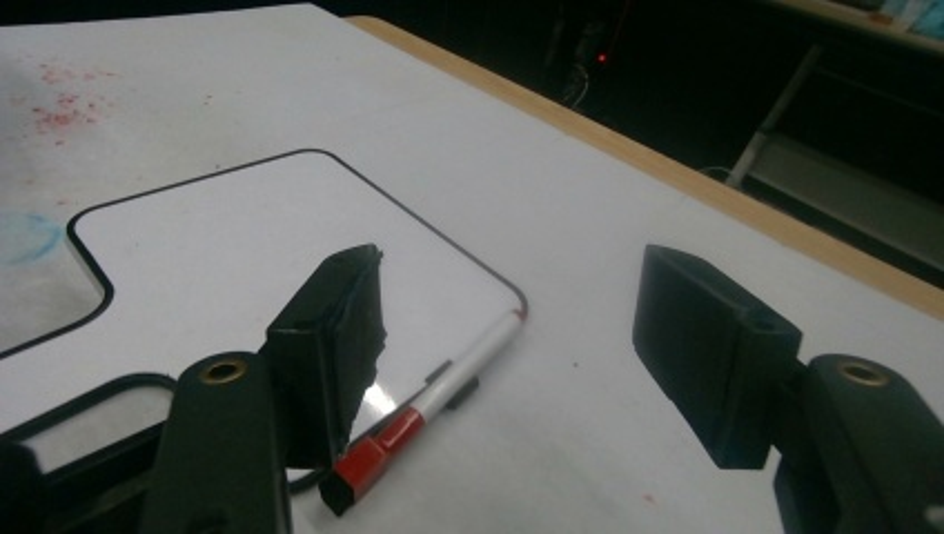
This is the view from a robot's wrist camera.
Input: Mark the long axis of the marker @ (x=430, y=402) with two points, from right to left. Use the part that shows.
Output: (x=522, y=312) and (x=325, y=503)
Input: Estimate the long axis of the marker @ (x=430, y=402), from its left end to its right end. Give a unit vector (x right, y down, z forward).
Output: x=0.56, y=-0.40, z=0.73
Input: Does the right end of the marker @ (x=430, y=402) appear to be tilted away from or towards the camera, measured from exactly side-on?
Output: away from the camera
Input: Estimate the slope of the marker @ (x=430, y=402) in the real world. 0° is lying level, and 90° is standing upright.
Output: 4°
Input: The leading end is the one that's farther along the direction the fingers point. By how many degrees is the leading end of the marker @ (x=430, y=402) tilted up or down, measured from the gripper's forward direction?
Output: 11° up
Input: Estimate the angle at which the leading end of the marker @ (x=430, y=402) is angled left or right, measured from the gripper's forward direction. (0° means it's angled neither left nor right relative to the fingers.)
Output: 35° right
